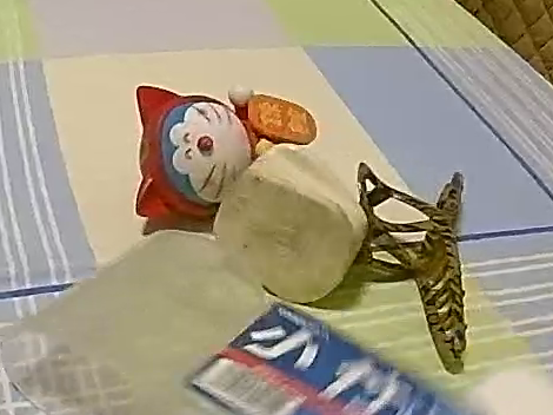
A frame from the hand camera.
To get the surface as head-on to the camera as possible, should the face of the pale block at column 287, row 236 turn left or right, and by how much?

Turn it 22° right.

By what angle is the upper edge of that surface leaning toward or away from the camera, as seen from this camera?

18° toward.

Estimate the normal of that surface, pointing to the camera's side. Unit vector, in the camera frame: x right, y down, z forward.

[-0.37, 0.26, -0.89]

